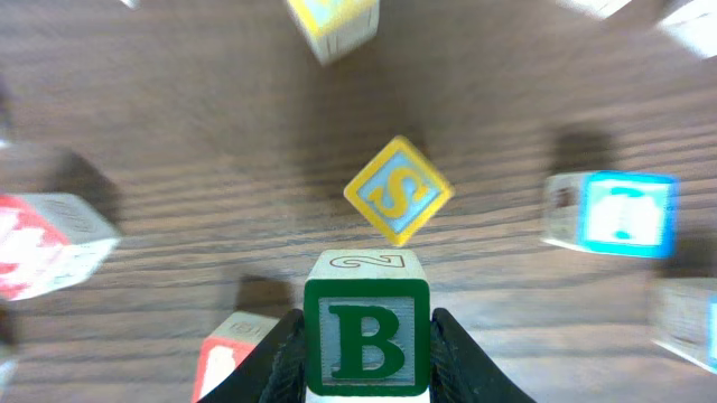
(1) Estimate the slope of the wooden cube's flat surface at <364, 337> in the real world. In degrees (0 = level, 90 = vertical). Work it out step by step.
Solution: Normal (right, down, forward): x=-0.13, y=0.08, z=-0.99
Up: x=-0.02, y=0.04, z=-1.00
Result: 6 degrees
